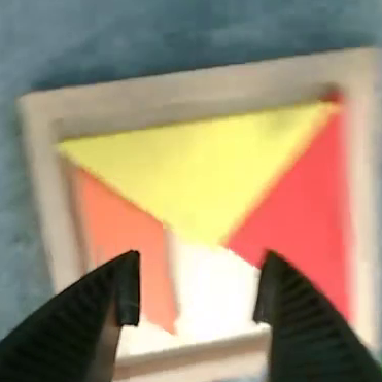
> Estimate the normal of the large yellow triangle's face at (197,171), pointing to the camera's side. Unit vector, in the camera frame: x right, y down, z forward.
(0.13, 0.25, -0.96)
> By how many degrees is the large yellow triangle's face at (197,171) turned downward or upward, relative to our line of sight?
12° down.
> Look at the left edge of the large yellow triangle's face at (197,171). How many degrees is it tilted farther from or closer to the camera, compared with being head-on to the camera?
8° closer.
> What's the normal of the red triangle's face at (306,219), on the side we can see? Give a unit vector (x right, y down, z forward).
(0.16, 0.27, -0.95)
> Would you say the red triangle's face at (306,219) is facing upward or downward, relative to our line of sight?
Down.
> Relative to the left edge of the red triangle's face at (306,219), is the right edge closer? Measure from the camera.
No.
